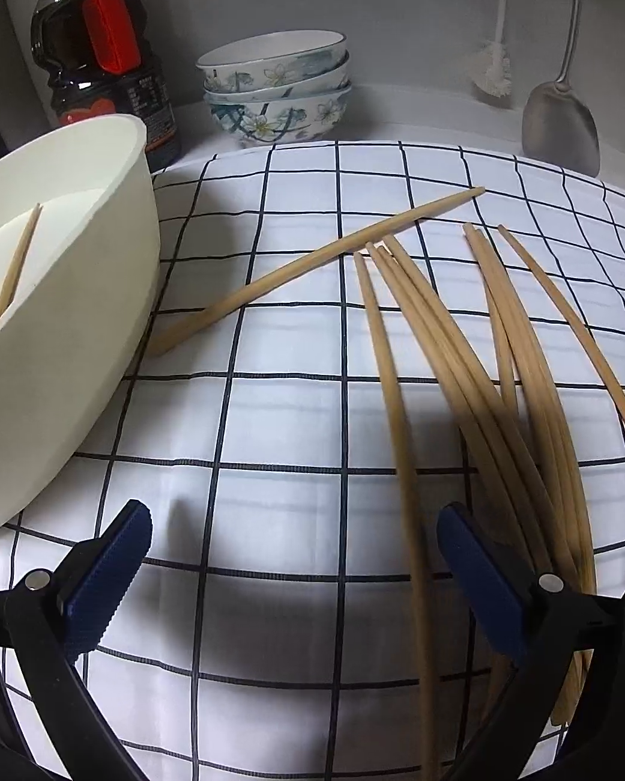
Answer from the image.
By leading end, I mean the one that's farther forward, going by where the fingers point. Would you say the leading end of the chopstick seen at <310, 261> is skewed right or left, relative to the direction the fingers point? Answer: Right.
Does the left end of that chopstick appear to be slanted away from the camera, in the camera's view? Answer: No.
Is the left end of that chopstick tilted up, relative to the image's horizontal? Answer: No.
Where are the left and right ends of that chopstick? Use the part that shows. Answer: <144, 354> and <485, 189>
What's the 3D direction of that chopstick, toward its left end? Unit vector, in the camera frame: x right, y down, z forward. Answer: x=-0.83, y=0.51, z=-0.21
